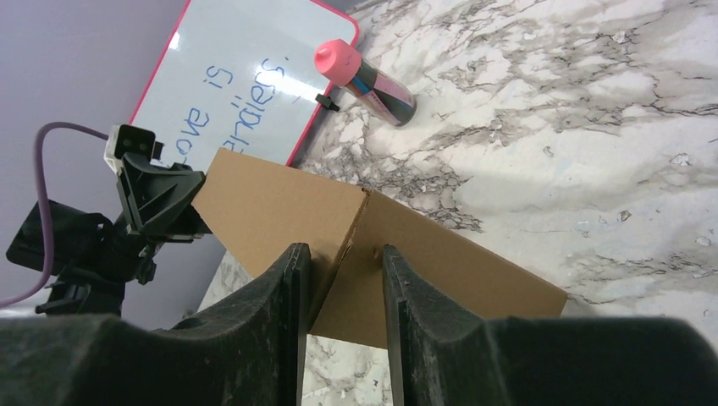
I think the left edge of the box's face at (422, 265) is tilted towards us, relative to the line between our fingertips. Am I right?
yep

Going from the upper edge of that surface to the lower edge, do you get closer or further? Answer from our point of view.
further

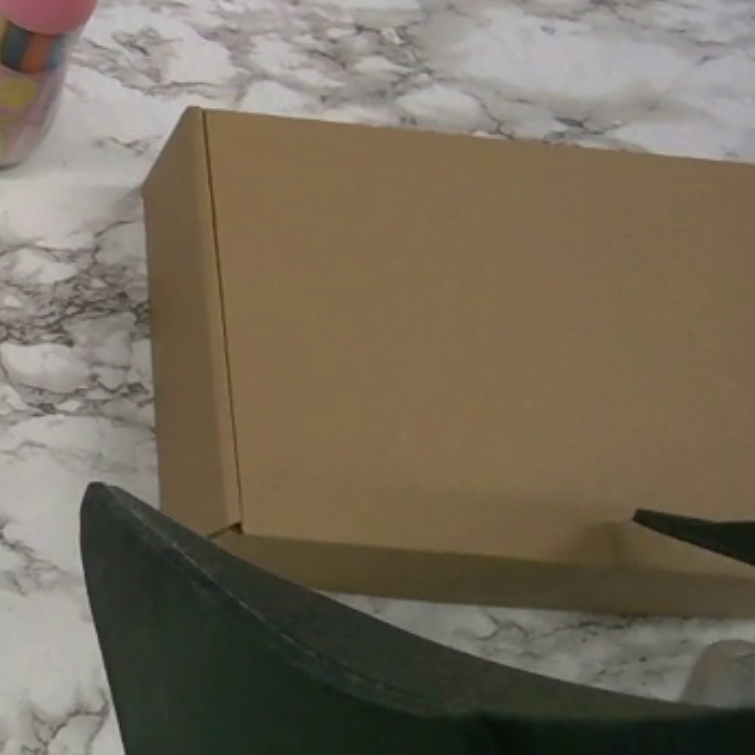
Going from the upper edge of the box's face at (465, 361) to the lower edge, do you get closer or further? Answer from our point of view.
closer

